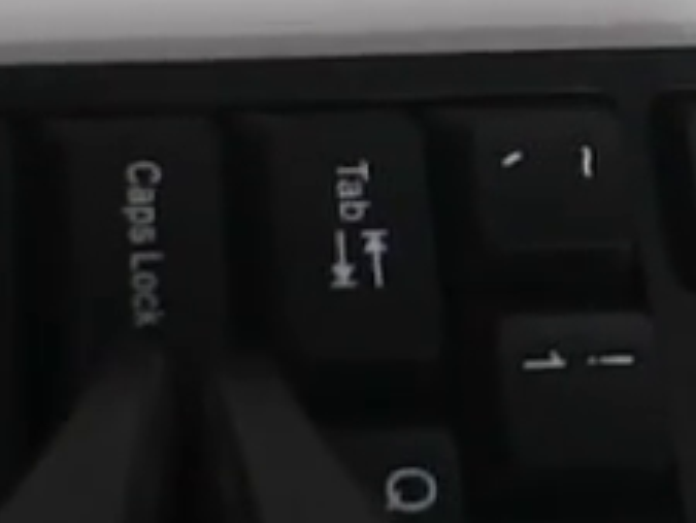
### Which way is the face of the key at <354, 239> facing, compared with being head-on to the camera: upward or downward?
up

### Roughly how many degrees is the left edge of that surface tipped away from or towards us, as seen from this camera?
12° towards

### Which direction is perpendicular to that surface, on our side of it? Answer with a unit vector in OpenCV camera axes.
x=0.19, y=-0.27, z=-0.94

